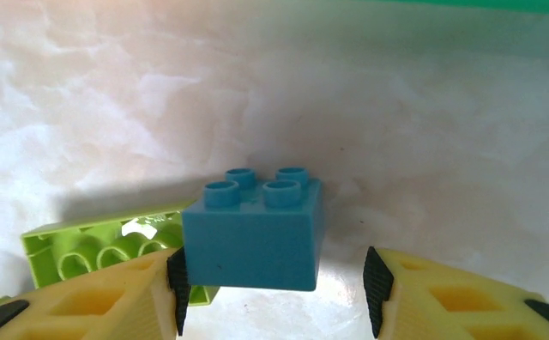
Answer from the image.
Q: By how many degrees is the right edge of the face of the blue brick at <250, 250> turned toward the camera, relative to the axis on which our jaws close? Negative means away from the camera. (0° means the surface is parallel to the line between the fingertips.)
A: 12
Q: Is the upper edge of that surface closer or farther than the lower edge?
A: Closer
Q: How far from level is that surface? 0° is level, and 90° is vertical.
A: 1 degree
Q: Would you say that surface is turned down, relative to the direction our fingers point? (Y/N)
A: N
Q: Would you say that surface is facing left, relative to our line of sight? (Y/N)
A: Y
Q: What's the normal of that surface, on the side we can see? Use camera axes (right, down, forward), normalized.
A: [-0.21, 0.22, -0.95]
